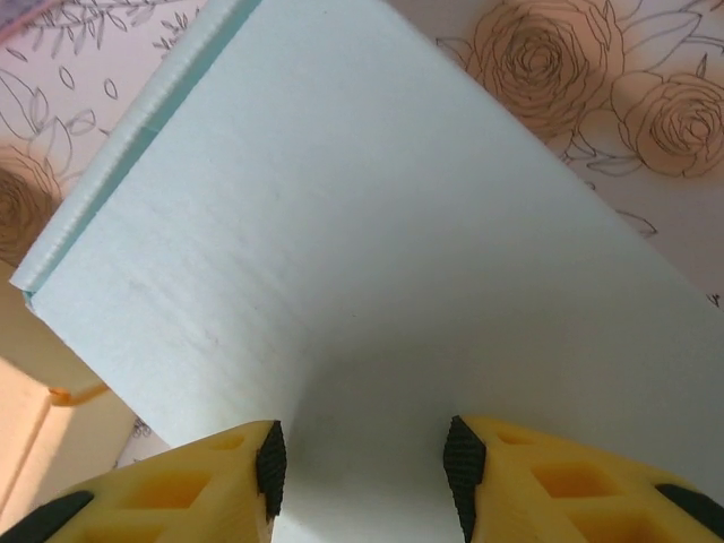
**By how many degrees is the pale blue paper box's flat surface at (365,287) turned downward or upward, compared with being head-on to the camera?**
Downward by 8 degrees

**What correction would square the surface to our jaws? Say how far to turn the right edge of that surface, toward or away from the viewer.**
Turn it away from the viewer by 8 degrees

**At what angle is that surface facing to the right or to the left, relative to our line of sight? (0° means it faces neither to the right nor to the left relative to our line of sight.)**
To the left by 8 degrees

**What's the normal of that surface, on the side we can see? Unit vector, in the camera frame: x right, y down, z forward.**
[-0.14, 0.10, -0.98]

